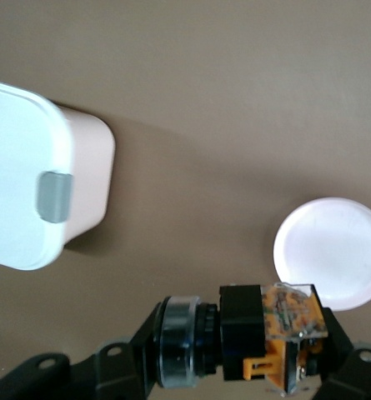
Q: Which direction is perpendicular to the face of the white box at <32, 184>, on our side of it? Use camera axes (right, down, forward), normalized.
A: x=-0.38, y=0.21, z=-0.90
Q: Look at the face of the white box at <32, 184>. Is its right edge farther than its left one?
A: No
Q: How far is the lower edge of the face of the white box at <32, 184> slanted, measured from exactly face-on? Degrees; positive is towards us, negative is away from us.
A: -14
